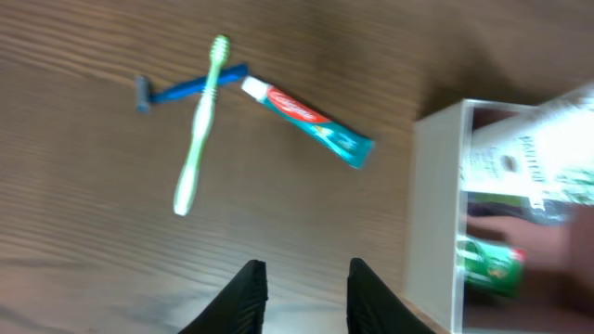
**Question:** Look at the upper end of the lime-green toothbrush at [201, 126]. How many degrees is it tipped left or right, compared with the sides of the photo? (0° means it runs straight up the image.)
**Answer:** right by 13°

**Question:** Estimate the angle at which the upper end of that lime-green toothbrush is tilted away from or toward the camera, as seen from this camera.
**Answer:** away from the camera by 8°

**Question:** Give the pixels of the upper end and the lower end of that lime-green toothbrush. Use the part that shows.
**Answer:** [223, 35] and [180, 215]

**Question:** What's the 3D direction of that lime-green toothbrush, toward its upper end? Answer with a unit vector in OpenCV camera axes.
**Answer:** [0.21, -0.98, 0.07]

